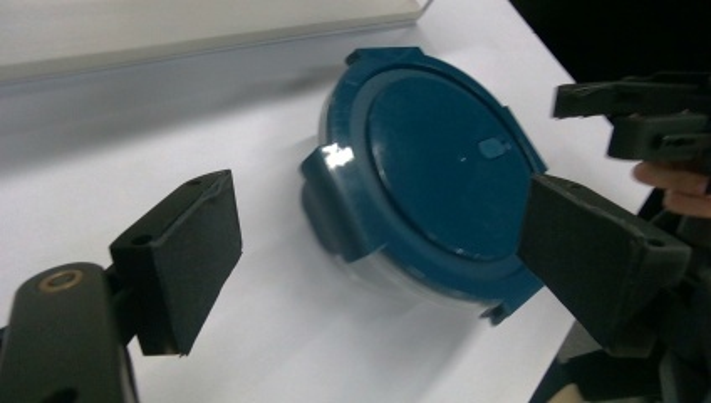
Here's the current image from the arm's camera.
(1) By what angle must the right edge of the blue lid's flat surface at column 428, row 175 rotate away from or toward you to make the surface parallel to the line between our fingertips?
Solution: turn it 25° toward me
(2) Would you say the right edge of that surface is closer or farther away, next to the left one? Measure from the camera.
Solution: farther away
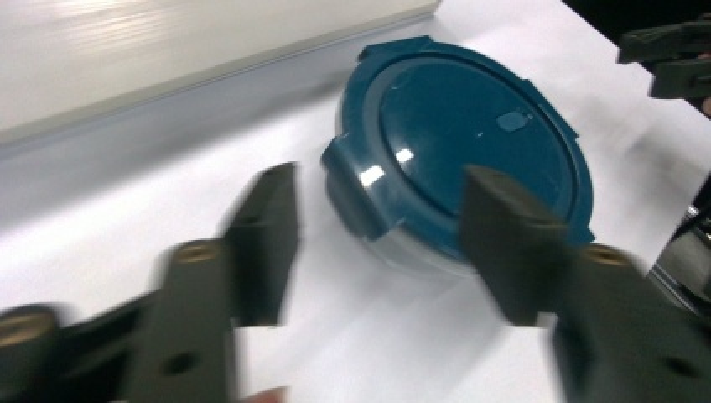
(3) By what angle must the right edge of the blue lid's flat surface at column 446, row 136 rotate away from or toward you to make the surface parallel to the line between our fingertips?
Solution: turn it 16° toward me
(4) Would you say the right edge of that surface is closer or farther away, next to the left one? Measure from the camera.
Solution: farther away
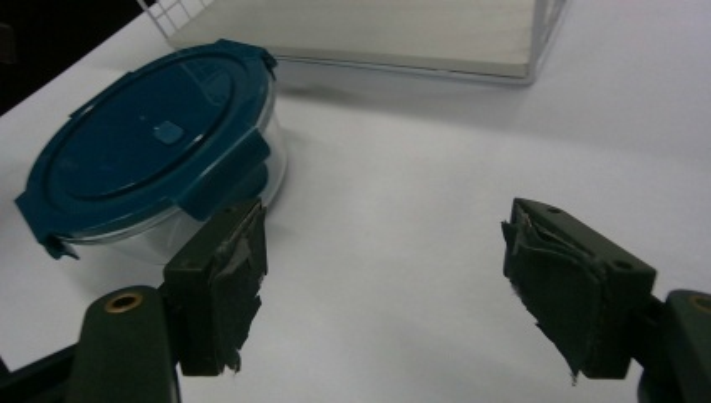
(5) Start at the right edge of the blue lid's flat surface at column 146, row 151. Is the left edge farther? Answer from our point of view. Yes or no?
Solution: yes
